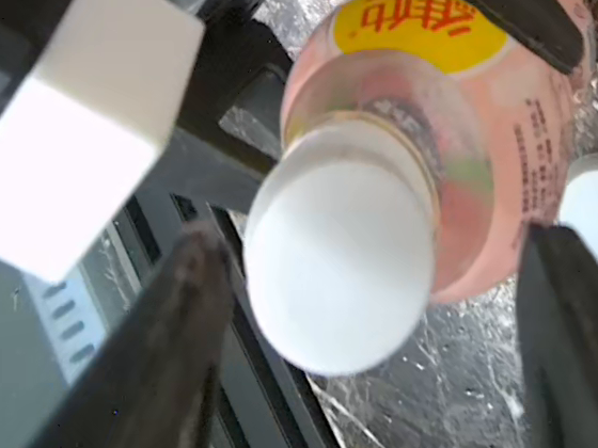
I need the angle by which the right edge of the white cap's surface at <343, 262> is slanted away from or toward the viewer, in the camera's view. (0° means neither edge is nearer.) Toward by 4°
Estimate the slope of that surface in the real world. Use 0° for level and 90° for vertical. 20°
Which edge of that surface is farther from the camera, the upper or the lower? Lower
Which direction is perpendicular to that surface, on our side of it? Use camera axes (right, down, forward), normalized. x=-0.13, y=0.25, z=-0.96
